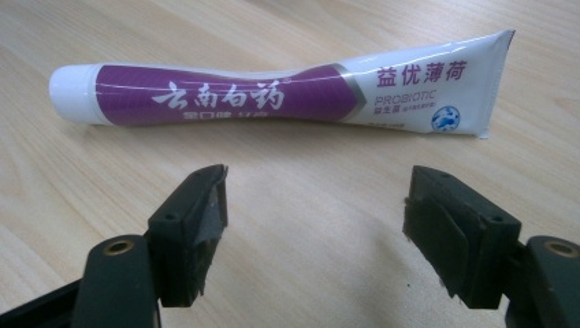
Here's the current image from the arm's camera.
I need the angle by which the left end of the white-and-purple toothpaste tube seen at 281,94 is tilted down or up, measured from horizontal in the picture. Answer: 1° down
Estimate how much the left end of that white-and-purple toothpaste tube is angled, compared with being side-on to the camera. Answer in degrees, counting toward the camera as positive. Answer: -3
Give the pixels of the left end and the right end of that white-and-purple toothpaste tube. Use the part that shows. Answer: 51,101 and 505,90
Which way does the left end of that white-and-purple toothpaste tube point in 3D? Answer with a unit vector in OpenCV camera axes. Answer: (-1.00, 0.02, 0.01)
